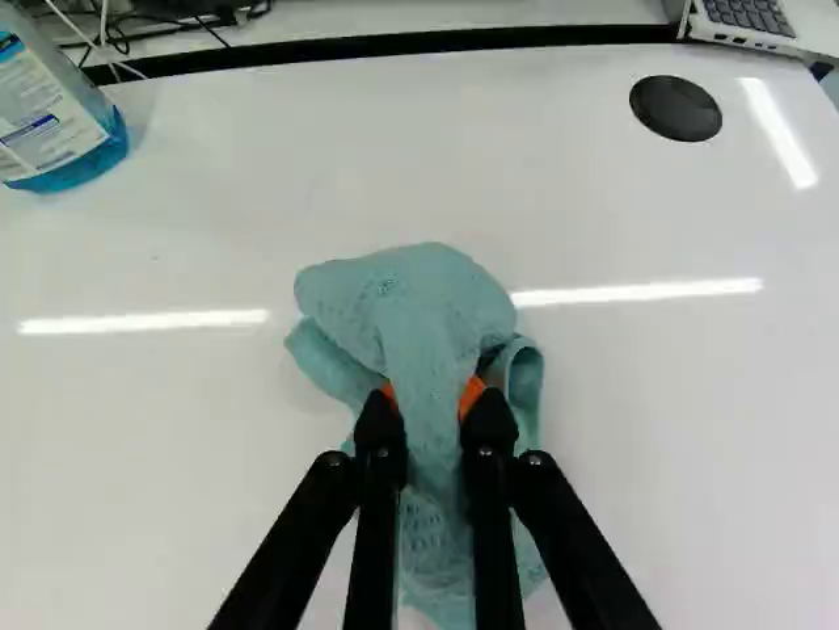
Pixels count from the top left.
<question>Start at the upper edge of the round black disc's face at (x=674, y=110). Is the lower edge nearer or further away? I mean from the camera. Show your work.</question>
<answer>Normal (right, down, forward): (-0.04, -0.34, -0.94)
Result: Nearer</answer>
